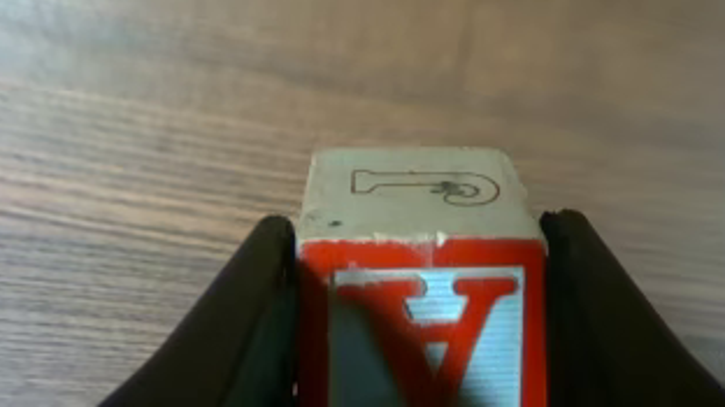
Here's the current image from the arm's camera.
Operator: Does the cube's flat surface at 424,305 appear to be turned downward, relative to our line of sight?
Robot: yes
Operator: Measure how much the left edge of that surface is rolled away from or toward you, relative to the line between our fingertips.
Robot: 3° toward
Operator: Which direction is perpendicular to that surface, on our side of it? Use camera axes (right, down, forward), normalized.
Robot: [-0.03, 0.27, -0.96]
